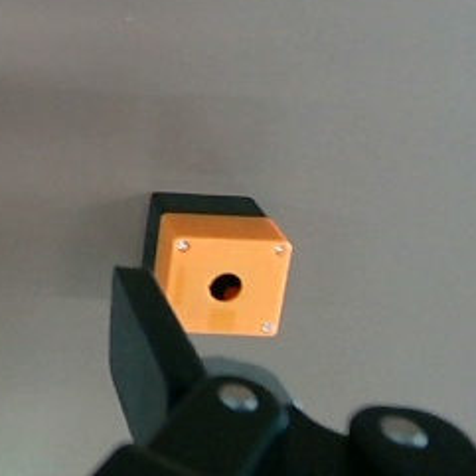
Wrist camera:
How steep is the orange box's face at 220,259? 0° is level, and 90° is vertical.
2 degrees
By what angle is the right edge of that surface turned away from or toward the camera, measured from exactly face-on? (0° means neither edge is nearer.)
17 degrees away
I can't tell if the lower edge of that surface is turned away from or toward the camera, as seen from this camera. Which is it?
away
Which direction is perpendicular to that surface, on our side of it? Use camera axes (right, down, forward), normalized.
x=0.27, y=0.50, z=-0.82
